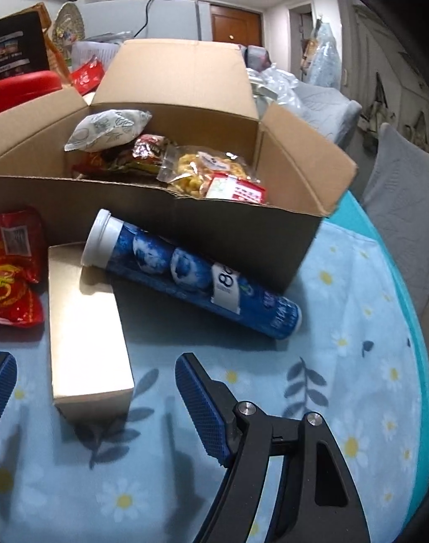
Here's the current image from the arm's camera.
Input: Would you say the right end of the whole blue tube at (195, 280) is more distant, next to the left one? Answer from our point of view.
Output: yes
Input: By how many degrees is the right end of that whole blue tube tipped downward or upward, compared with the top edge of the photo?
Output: 24° downward
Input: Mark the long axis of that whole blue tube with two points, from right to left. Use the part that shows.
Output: (297, 330) and (88, 235)
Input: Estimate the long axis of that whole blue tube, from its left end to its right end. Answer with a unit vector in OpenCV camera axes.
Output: [0.83, 0.39, 0.39]
